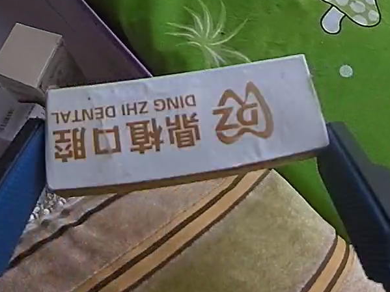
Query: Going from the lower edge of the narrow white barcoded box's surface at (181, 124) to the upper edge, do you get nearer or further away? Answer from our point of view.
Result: further away
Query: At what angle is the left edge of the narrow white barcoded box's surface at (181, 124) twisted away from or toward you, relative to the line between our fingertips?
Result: 0°
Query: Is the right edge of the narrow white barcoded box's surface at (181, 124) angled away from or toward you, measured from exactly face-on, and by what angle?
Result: 0°
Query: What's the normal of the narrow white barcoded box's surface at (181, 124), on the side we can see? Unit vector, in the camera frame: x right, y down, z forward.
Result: (0.02, -0.21, -0.98)
